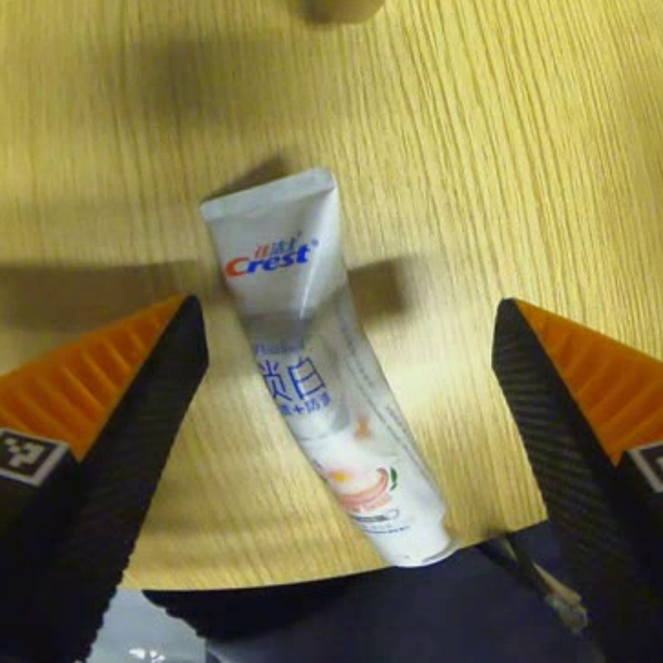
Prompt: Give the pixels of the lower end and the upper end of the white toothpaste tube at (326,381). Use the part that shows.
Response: (425,564) and (242,186)

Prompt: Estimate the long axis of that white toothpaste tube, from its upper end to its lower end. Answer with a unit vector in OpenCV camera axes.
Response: x=0.33, y=0.88, z=0.35

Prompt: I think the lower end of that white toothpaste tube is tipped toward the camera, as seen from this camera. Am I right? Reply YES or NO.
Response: NO

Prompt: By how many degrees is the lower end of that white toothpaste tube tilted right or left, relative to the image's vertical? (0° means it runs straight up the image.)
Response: Right by 26 degrees.

